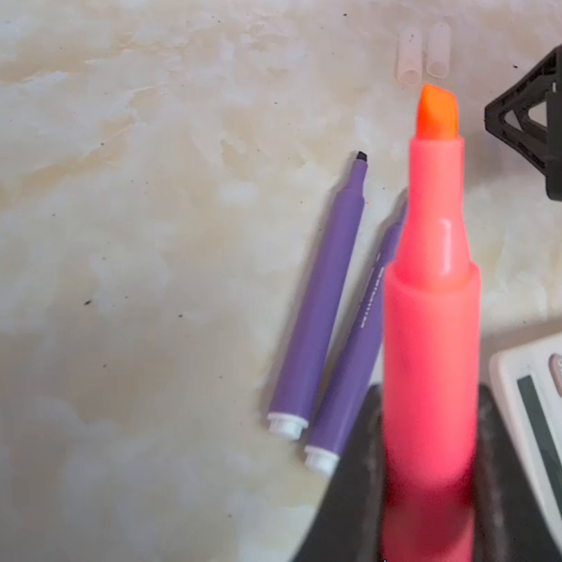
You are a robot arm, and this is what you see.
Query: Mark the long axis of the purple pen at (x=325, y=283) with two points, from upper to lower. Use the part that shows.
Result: (x=360, y=151) and (x=284, y=438)
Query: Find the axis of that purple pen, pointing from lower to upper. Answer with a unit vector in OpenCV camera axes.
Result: (0.28, -0.90, 0.33)
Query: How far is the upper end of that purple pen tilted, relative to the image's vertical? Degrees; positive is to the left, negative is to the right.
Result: -15
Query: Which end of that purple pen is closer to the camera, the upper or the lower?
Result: lower
